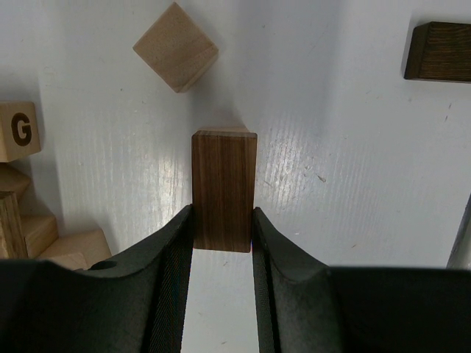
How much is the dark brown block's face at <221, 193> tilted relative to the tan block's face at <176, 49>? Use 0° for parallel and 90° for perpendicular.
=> 9°
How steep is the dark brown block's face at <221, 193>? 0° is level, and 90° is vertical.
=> 8°
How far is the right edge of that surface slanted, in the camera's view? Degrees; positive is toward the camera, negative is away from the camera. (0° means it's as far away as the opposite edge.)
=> 8
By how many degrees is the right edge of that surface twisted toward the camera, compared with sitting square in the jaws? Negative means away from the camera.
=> 4
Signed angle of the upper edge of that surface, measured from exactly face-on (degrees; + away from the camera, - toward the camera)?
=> -17
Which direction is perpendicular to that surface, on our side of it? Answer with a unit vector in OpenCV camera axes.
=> [-0.08, 0.23, -0.97]
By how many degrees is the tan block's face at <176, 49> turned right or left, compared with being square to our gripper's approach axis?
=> right by 5°
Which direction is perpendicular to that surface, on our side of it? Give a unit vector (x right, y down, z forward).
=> [0.07, 0.27, -0.96]
